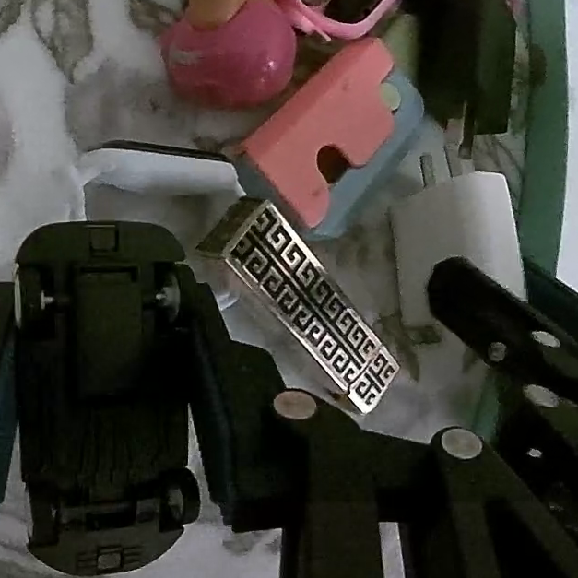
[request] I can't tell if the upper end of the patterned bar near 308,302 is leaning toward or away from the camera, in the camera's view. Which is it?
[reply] toward
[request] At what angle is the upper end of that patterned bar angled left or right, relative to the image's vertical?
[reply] 40° left
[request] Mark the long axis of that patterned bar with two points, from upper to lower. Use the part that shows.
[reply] 229,208 and 386,397
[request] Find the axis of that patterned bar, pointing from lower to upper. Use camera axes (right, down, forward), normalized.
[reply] x=-0.55, y=-0.63, z=-0.54
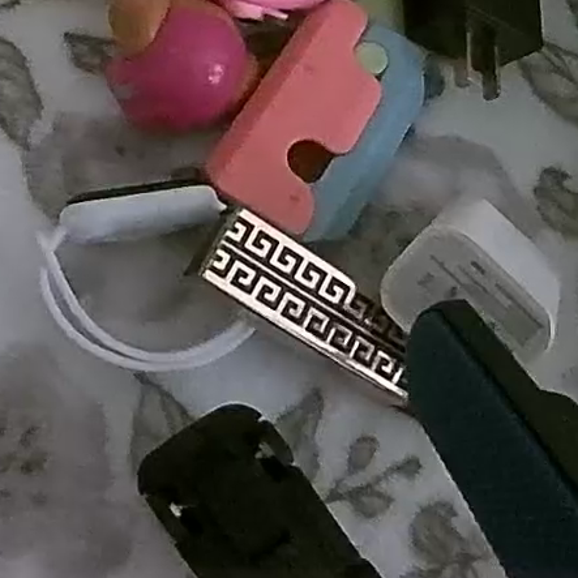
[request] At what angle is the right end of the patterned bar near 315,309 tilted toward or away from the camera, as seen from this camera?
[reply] 21° away
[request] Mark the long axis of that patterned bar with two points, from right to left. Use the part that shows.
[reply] 419,384 and 210,232
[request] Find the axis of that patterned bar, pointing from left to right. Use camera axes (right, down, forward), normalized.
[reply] x=0.77, y=0.56, z=0.31
